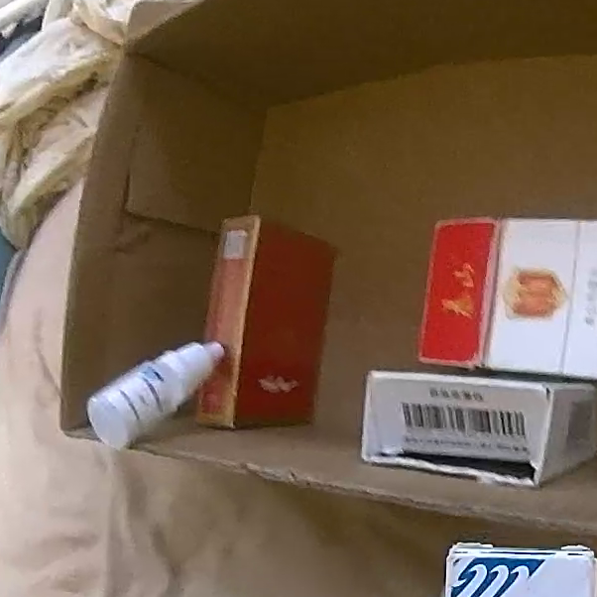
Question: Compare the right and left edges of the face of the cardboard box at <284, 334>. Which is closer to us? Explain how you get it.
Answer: Normal (right, down, forward): [0.60, -0.10, -0.80]
Result: Left

